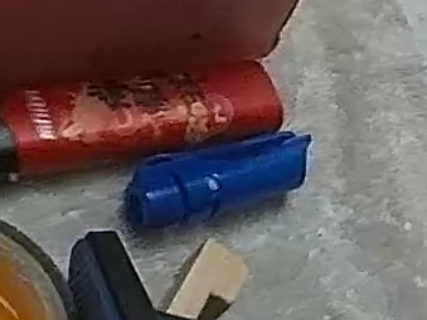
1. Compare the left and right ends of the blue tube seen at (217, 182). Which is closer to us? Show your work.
Ends: right (315, 157); left (119, 205)
Axis, left to right (right, down, forward): x=0.80, y=-0.17, z=0.57
Result: the left end
